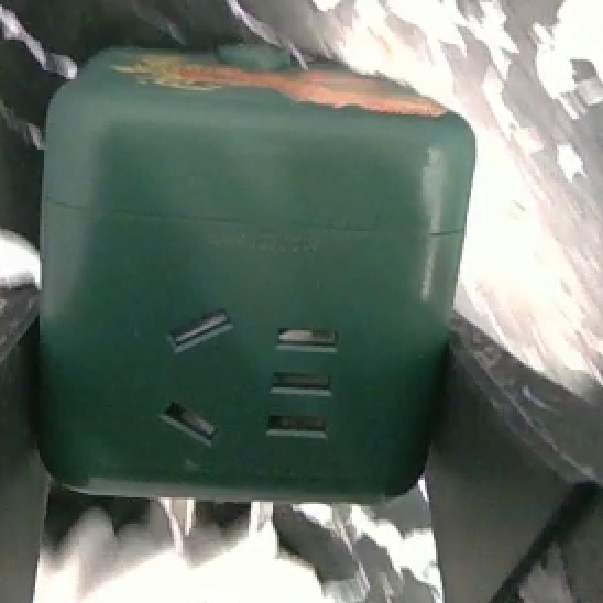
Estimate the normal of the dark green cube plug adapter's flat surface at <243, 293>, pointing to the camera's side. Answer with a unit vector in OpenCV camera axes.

(0.10, 0.37, -0.93)

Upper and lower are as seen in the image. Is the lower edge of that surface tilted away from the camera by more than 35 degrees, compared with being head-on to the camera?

no

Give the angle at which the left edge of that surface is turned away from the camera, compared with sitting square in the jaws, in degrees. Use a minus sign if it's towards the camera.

-3

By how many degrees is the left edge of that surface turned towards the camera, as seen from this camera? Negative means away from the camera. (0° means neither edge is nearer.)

2

